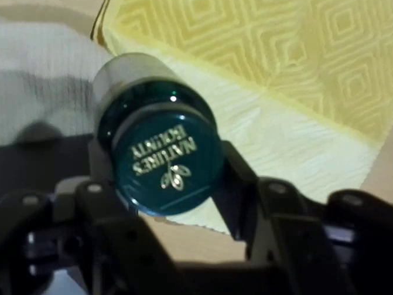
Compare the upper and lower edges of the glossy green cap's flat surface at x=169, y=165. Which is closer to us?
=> Upper
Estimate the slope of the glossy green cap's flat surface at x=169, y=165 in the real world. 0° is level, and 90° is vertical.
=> 11 deg
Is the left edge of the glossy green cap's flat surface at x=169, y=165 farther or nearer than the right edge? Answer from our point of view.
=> Nearer
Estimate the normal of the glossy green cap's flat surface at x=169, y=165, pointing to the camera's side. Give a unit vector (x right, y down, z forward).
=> x=0.30, y=0.24, z=-0.92
